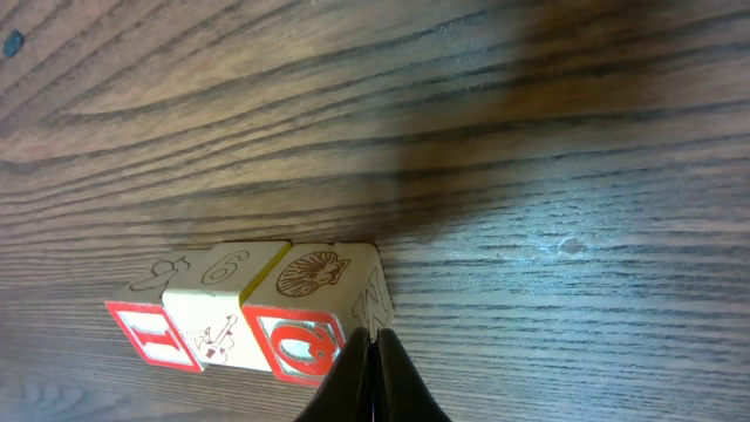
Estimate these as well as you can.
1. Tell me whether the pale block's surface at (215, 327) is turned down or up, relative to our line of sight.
Down
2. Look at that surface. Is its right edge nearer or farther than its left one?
Nearer
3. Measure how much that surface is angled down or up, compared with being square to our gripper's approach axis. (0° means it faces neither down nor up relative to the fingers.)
3° down
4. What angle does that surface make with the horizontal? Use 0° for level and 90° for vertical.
3°
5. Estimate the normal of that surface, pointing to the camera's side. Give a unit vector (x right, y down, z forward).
[-0.33, 0.44, -0.84]
